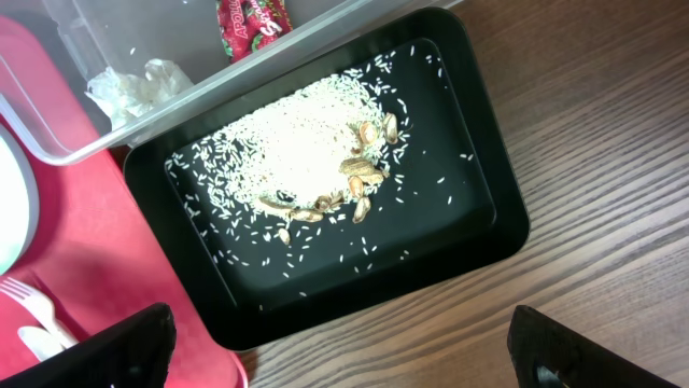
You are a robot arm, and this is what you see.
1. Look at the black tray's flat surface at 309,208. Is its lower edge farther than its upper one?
Yep.
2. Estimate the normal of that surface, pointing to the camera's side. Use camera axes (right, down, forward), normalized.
(-0.05, 0.22, -0.97)
